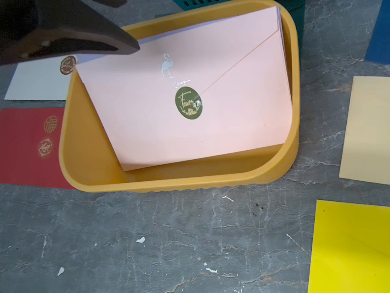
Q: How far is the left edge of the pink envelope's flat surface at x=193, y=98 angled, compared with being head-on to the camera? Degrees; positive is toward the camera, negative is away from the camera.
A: -30
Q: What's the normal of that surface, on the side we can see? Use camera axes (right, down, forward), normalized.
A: x=-0.50, y=0.23, z=-0.83
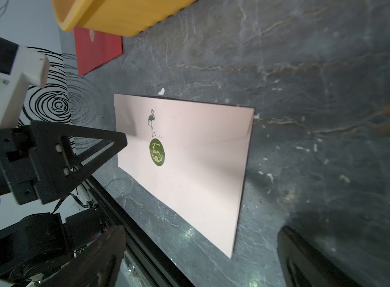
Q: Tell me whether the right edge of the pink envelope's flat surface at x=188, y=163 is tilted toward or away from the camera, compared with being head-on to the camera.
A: toward
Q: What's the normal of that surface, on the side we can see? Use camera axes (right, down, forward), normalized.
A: x=-0.70, y=0.15, z=-0.70
